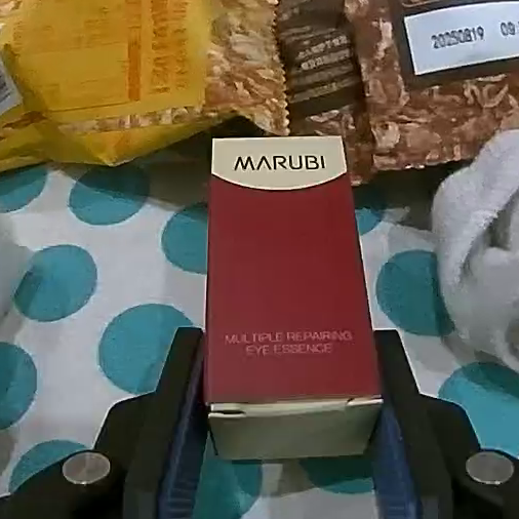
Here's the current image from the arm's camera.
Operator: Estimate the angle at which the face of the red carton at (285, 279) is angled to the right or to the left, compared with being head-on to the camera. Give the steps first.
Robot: Normal (right, down, forward): [-0.07, -0.55, -0.83]
Result: 2 degrees to the left
